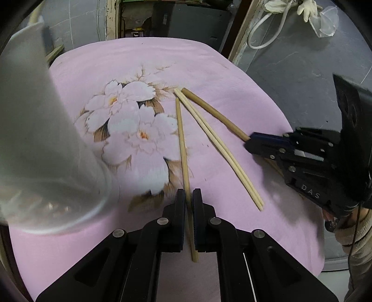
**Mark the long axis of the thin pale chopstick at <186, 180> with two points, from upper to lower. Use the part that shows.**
<177, 97> and <195, 262>

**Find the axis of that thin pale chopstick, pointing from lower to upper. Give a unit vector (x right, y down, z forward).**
(-0.10, -0.86, 0.51)

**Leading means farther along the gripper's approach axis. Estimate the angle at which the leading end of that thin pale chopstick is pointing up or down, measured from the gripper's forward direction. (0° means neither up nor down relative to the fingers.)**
46° up

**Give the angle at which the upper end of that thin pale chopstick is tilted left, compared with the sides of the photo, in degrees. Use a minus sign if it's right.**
6

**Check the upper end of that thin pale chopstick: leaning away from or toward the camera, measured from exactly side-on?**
away

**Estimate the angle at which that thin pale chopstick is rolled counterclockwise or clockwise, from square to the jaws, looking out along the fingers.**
8° counterclockwise

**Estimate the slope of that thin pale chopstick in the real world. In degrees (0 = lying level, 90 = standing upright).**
2°

